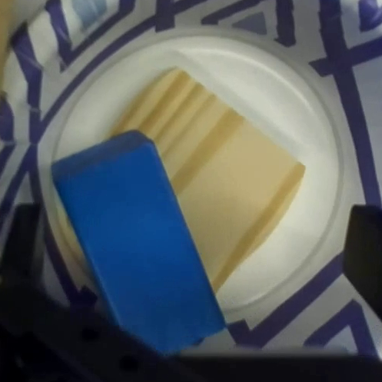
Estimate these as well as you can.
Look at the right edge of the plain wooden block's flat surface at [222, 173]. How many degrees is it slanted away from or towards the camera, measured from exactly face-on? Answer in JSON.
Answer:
{"direction": "away", "degrees": 16}
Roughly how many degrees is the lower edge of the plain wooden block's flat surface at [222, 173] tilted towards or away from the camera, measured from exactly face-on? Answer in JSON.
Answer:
{"direction": "away", "degrees": 11}
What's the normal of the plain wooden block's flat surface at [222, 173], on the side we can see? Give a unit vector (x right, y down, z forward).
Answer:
x=0.22, y=0.22, z=-0.95
